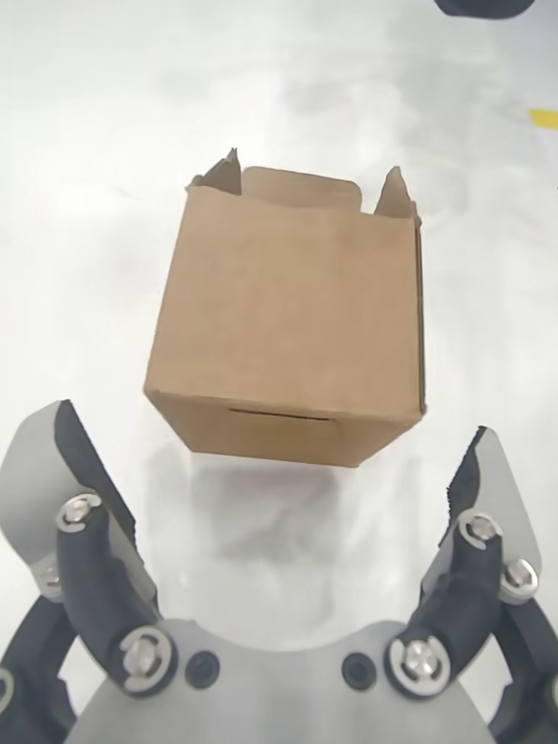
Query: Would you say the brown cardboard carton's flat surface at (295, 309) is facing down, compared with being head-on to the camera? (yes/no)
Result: No
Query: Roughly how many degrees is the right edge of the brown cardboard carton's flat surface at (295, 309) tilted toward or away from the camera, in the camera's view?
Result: 6° away from the camera
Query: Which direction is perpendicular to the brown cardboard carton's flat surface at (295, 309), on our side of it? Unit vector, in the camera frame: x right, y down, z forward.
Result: (0.05, -0.44, -0.90)
